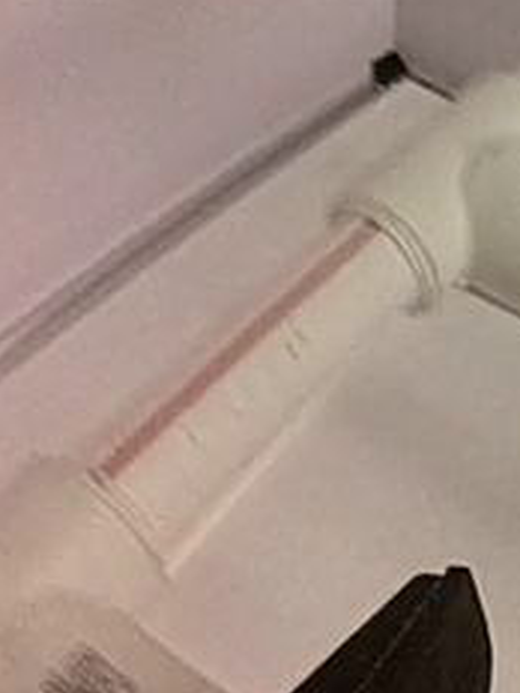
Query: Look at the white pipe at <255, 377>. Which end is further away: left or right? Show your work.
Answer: Ends: left <122, 512>; right <391, 246>
Axis, right to left (right, down, forward): x=-0.68, y=0.63, z=-0.38
Result: Right
